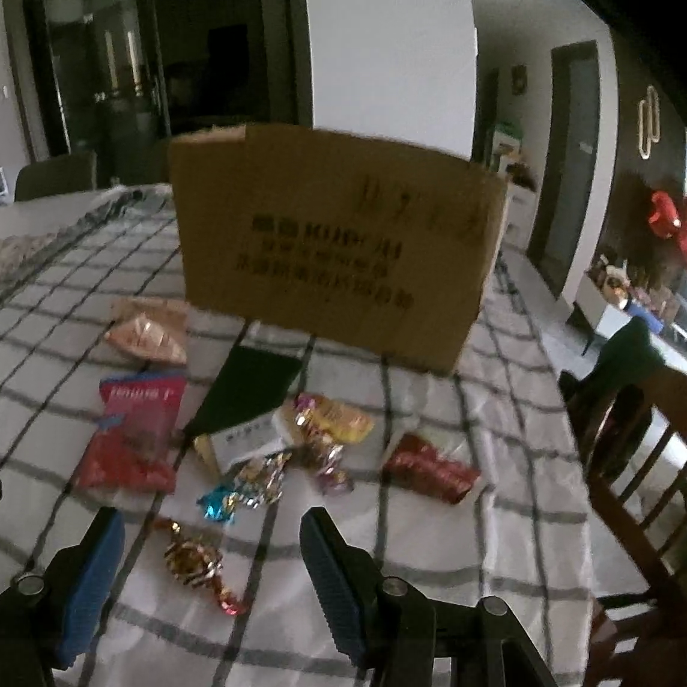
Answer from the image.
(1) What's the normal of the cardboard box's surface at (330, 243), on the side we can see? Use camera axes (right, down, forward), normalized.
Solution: [-0.24, 0.57, -0.79]
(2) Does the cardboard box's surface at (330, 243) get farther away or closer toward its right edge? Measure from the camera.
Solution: closer
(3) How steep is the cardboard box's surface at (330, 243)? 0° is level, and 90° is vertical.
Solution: 89 degrees
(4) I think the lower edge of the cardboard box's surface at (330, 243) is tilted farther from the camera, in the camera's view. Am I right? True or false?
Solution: true
